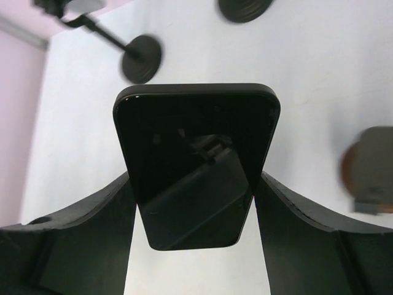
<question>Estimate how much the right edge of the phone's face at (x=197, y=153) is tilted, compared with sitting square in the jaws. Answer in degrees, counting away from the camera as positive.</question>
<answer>5</answer>
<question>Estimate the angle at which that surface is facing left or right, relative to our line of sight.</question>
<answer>right by 6 degrees</answer>
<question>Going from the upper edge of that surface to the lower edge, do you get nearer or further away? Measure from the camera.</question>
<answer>further away</answer>
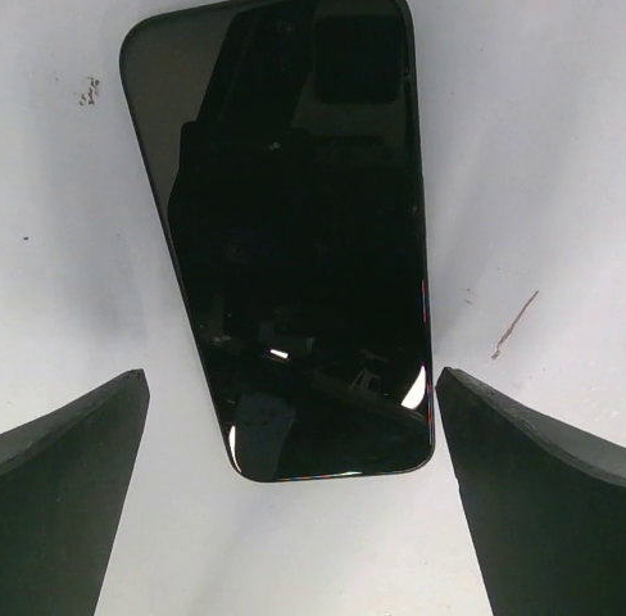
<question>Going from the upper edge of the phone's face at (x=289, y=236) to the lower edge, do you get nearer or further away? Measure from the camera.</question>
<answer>further away</answer>
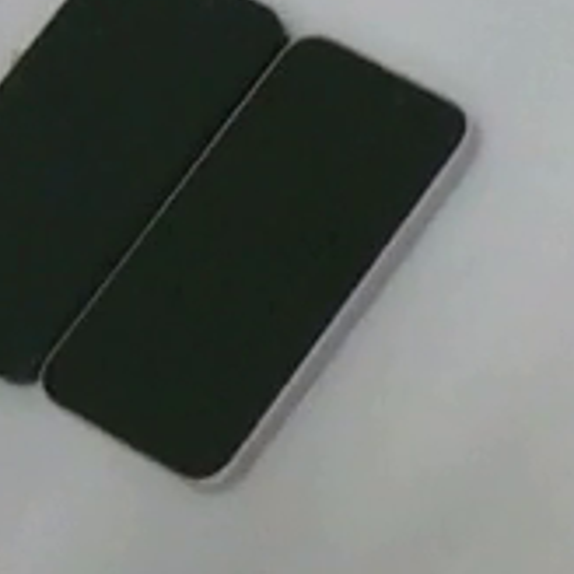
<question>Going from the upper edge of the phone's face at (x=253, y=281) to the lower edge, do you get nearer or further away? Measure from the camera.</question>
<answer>nearer</answer>
